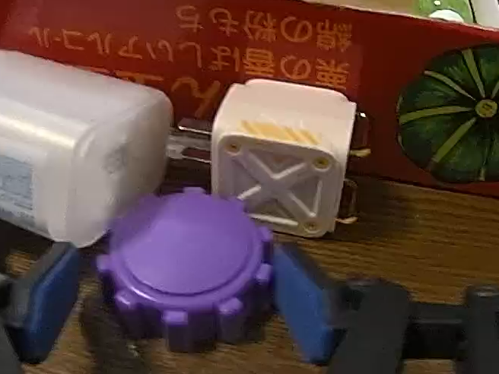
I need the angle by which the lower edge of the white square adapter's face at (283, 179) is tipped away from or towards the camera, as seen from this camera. away from the camera by 40°
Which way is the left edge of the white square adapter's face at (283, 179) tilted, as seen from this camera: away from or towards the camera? away from the camera
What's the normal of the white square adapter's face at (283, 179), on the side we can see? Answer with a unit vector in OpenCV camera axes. [-0.24, 0.64, -0.73]
